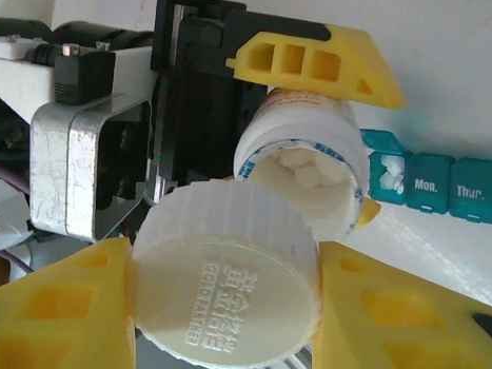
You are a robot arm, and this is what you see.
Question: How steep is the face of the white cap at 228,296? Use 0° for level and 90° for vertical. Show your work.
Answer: Normal (right, down, forward): x=-0.06, y=0.52, z=-0.85
Up: x=-0.61, y=0.24, z=-0.75
Result: 36 degrees

